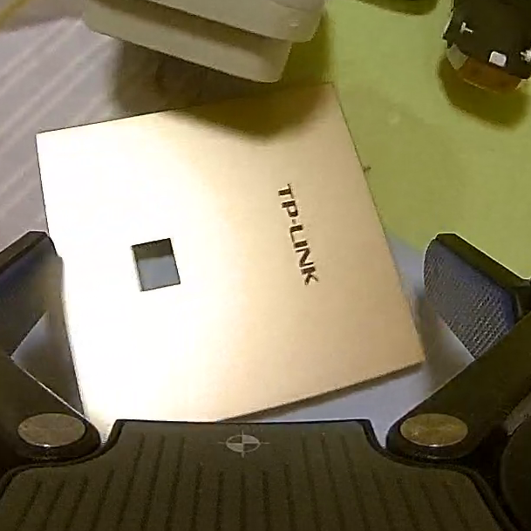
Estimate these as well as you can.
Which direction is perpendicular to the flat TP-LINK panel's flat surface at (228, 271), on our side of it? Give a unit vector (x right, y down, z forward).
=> [0.14, -0.23, -0.96]
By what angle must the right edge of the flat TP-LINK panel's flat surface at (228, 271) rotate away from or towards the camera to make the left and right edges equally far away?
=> turn it towards the camera by 5 deg
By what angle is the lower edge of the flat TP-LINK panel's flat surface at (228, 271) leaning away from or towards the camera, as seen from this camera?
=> towards the camera by 13 deg
